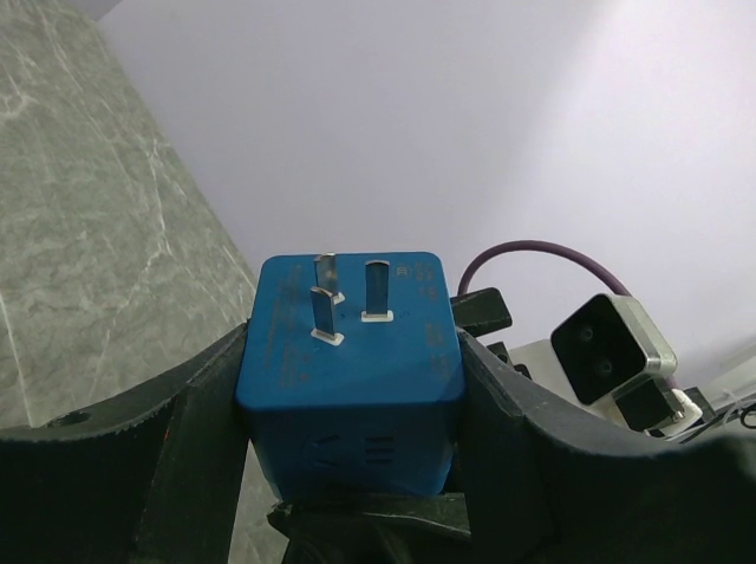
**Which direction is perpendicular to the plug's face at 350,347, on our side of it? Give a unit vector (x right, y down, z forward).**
(0.02, -0.69, -0.72)

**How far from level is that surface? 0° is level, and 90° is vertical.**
61 deg

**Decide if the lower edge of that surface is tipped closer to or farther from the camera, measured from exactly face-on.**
Closer to the camera

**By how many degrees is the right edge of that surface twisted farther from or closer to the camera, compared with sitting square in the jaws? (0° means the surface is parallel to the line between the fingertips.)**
Farther from the camera by 1 deg

